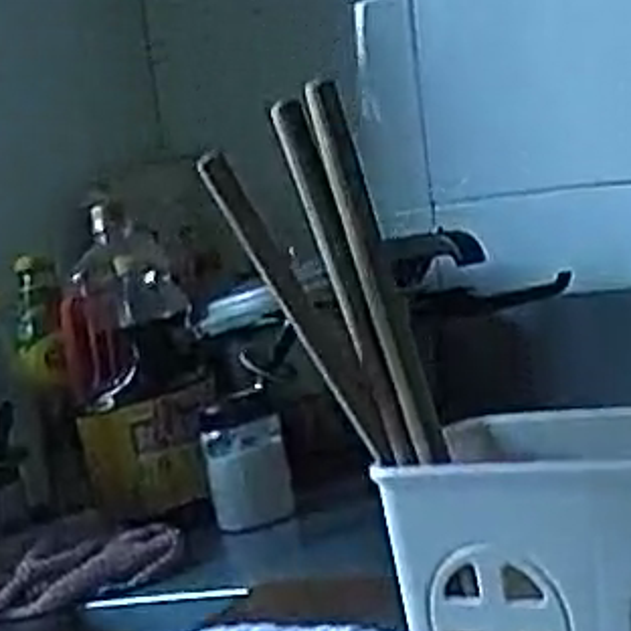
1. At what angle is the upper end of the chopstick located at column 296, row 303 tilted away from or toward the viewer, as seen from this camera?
8 degrees toward
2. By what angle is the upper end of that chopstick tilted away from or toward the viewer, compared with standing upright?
6 degrees toward
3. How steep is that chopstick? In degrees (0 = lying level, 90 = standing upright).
69 degrees
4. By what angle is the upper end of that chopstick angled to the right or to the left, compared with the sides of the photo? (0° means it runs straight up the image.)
31 degrees left
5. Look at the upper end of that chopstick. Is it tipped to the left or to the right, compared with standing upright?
left
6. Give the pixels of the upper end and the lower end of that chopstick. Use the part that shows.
column 205, row 153 and column 388, row 456
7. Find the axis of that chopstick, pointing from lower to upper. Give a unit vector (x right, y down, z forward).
(-0.51, -0.85, -0.15)
